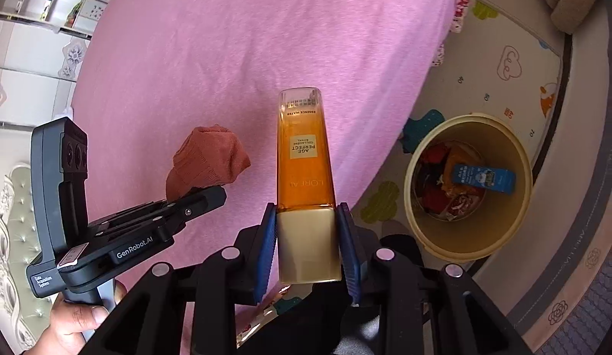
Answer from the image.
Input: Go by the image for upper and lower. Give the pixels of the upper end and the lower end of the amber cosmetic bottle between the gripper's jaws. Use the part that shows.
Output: (300, 87) and (309, 282)
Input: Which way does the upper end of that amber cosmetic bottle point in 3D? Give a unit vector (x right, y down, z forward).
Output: (-0.05, -0.93, 0.37)
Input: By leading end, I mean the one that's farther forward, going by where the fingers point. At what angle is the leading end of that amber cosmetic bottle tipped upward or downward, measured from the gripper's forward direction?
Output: 47 degrees upward
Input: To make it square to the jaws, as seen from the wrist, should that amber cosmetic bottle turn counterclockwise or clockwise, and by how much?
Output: Turn it 4 degrees clockwise
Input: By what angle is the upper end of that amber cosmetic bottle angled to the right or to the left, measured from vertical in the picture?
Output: 3 degrees to the left
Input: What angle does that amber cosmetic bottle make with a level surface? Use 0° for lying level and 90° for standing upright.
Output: 22 degrees
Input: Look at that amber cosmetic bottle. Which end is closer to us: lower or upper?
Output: The lower end
